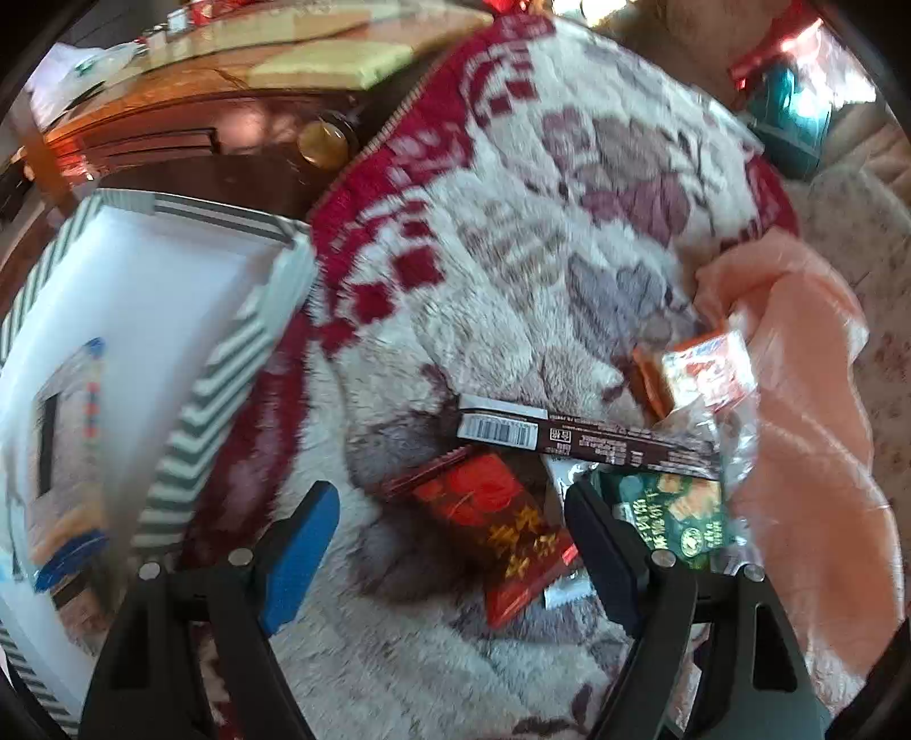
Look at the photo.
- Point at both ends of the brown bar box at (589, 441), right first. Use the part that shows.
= (720, 465) and (456, 414)
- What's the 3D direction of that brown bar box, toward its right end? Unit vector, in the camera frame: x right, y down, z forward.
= [0.98, 0.19, -0.10]
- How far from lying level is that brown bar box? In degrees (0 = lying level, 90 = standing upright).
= 12 degrees
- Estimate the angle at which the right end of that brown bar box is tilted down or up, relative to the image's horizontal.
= down by 11 degrees
